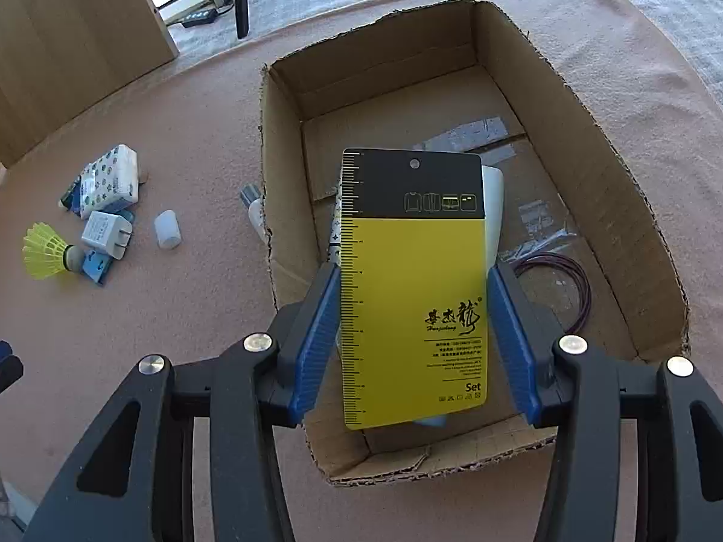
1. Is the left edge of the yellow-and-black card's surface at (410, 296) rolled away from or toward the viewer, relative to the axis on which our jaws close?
Toward
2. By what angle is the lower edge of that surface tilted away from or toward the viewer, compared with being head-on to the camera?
5 degrees away
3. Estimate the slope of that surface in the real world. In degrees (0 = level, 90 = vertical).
26 degrees
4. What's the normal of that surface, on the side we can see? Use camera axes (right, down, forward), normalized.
x=0.02, y=0.03, z=-1.00
